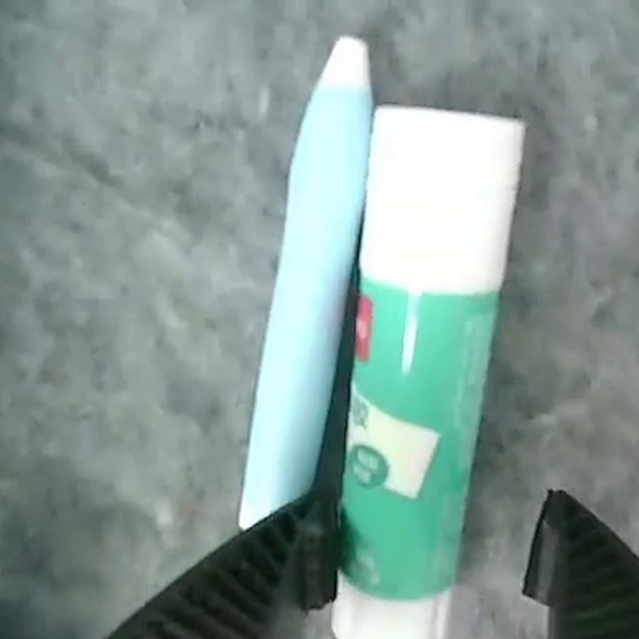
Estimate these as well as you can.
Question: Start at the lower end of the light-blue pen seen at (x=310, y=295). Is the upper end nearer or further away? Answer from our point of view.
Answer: Nearer

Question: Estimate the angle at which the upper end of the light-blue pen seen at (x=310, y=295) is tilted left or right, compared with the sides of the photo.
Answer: 9° right

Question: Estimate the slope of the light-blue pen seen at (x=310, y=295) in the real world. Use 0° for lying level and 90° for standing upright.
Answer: 0°

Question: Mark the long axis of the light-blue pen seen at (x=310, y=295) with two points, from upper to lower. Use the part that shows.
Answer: (x=351, y=37) and (x=271, y=532)

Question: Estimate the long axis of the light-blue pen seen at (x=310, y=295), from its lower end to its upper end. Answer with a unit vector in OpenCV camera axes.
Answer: [0.17, -0.96, -0.23]

